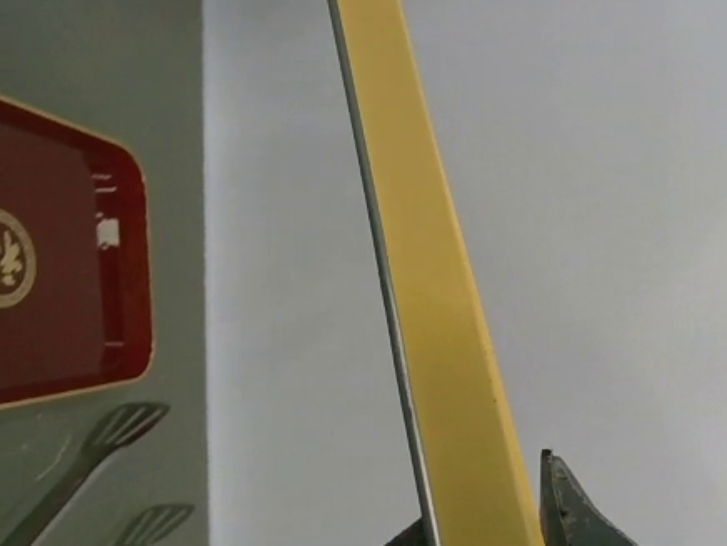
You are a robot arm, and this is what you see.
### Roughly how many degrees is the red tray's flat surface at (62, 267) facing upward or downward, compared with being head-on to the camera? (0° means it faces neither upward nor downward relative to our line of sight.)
Upward by 3 degrees.

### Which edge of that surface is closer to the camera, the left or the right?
The left edge.

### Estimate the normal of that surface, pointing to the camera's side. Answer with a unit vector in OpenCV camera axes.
[0.97, -0.01, -0.25]

